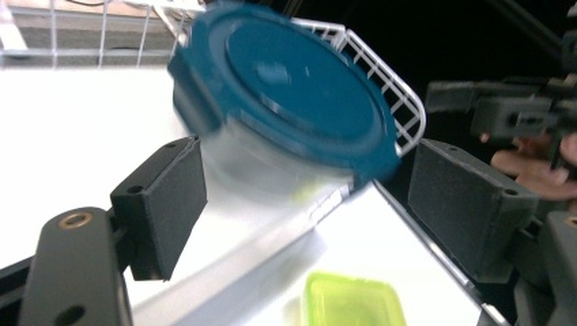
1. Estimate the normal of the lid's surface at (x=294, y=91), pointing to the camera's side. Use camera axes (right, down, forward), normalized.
x=0.46, y=-0.59, z=-0.67
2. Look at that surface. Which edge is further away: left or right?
Right.
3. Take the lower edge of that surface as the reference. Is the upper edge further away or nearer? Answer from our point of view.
Further away.
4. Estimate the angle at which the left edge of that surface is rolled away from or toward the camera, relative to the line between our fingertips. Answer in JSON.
{"direction": "toward", "degrees": 28}
